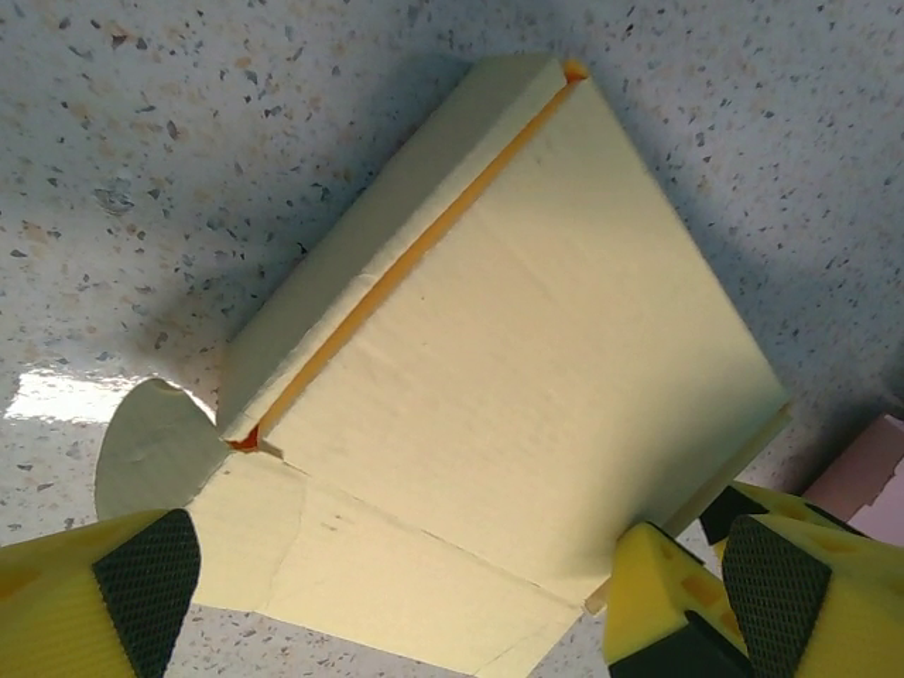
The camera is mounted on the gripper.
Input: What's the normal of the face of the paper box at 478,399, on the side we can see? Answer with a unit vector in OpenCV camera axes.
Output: (0.39, 0.42, -0.82)
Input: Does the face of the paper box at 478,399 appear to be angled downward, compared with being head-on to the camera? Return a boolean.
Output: true
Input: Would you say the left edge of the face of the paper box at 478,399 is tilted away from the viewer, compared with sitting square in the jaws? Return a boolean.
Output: false
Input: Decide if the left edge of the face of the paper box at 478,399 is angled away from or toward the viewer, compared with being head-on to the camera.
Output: toward
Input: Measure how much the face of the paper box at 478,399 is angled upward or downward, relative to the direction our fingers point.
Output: 0°
